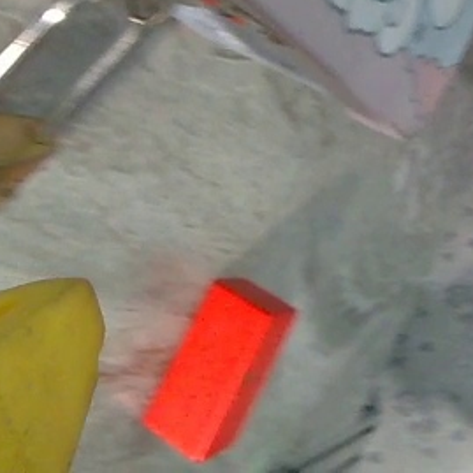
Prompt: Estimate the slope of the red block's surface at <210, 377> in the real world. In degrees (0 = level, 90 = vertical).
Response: 84 deg

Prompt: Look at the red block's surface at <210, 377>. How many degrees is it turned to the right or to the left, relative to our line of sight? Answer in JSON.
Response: {"direction": "left", "degrees": 24}

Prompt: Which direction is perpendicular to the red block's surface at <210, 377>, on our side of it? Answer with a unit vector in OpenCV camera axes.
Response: x=-0.38, y=0.03, z=-0.92

